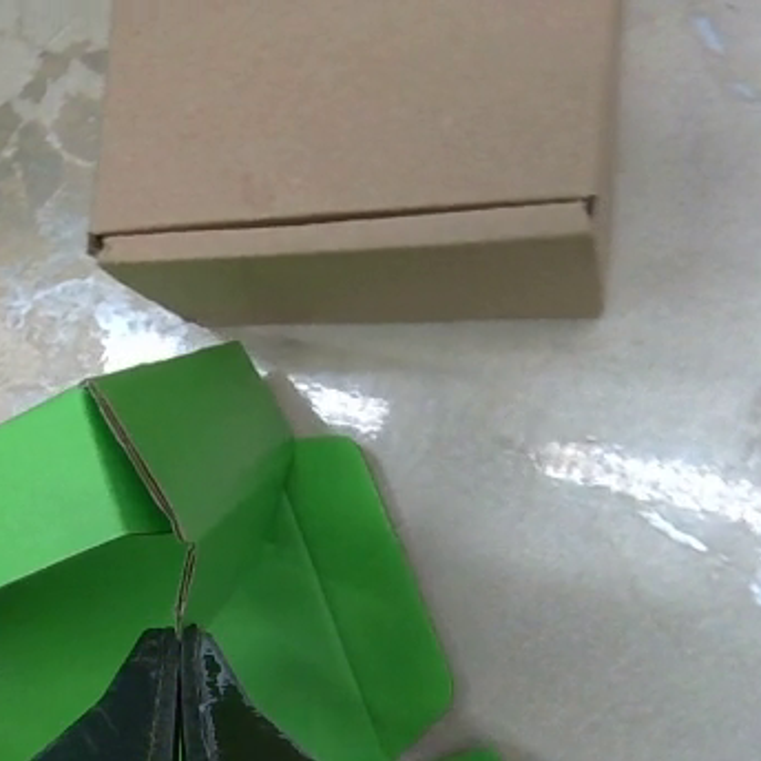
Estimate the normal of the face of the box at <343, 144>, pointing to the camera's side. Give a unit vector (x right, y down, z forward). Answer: x=-0.24, y=-0.20, z=-0.95
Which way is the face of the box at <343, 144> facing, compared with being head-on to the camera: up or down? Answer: up
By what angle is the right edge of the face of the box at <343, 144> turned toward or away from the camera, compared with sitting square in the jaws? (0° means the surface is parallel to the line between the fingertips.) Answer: 26 deg toward
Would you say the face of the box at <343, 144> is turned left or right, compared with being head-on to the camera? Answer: left
